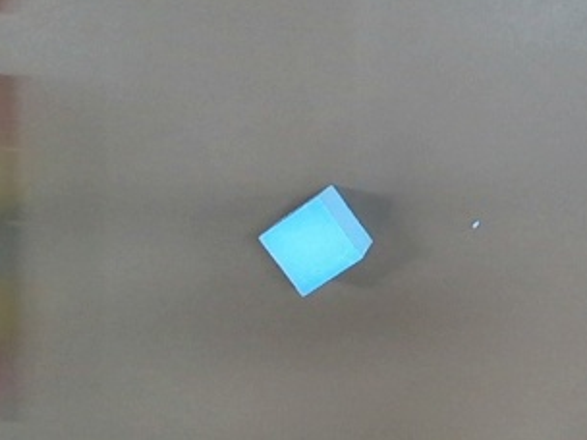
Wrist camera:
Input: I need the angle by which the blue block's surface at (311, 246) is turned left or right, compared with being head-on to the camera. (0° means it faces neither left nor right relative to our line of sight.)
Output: 13° left.
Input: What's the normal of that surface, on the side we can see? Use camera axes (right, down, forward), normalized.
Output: (-0.24, 0.18, -0.95)
